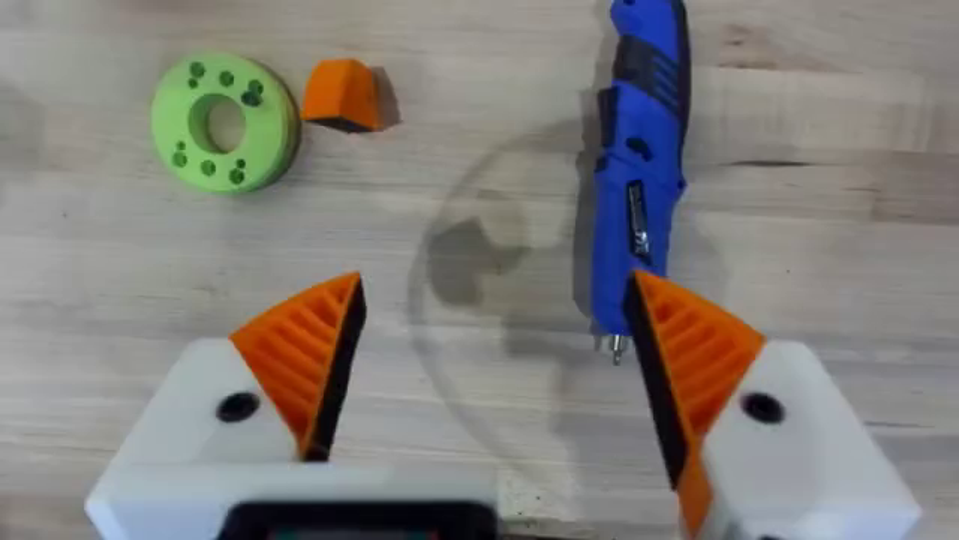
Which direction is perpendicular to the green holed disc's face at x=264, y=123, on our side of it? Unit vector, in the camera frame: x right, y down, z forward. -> (-0.06, 0.17, -0.98)
